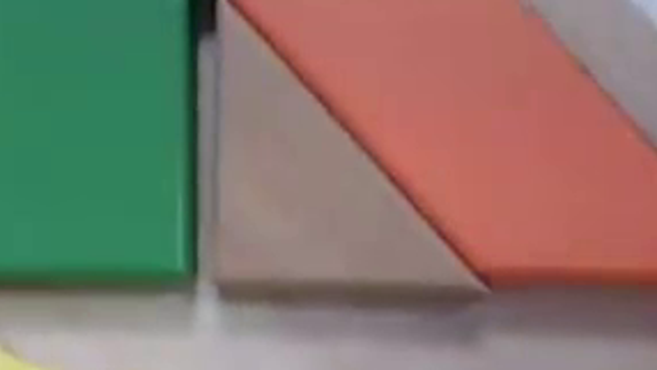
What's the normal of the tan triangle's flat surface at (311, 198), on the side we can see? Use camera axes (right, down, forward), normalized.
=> [-0.01, -0.20, -0.98]
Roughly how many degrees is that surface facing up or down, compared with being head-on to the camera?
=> Up by 11°
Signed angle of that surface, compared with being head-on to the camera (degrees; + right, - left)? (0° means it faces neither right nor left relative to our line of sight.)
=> -1
